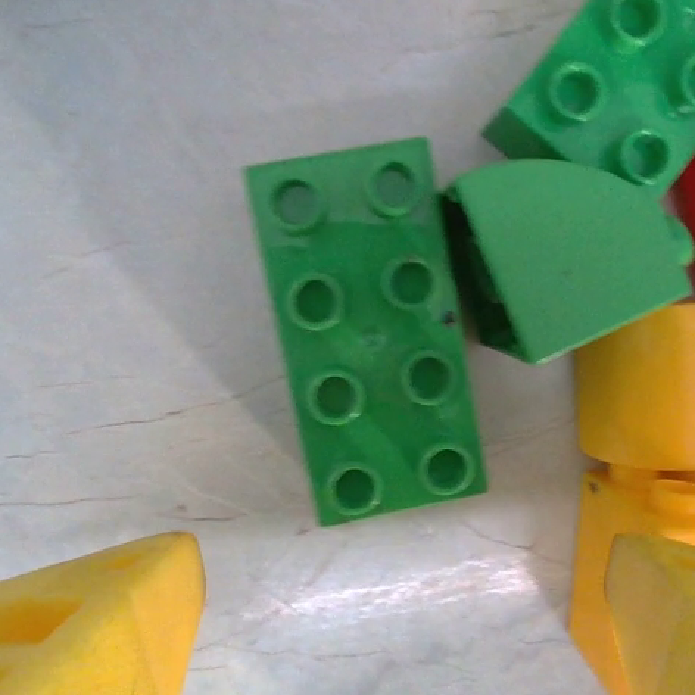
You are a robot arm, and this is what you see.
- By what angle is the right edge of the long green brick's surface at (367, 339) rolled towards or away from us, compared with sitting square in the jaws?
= 6° away from us
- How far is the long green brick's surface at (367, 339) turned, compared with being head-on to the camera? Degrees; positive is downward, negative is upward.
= 6
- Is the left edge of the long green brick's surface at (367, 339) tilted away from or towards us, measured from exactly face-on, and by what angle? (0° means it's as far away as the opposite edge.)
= 3° towards us
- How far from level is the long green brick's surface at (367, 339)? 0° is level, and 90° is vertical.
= 0°
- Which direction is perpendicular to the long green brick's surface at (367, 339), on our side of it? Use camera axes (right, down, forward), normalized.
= (0.01, 0.12, -0.99)
